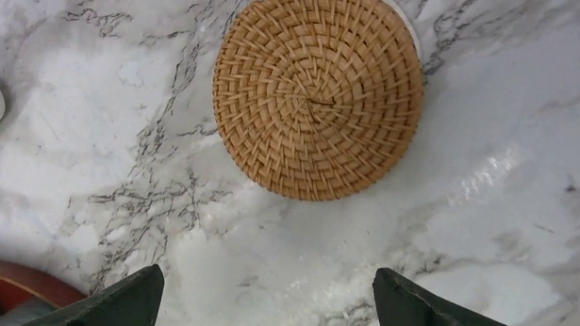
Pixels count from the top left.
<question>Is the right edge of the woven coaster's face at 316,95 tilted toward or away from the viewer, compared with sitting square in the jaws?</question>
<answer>toward the viewer</answer>
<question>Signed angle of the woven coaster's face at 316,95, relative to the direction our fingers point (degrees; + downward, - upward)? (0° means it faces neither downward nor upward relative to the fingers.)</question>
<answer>-30</answer>
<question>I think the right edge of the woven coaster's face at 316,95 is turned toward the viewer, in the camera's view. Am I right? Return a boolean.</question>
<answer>true</answer>
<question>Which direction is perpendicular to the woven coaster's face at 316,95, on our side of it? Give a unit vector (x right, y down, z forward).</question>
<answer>[-0.23, 0.17, -0.96]</answer>
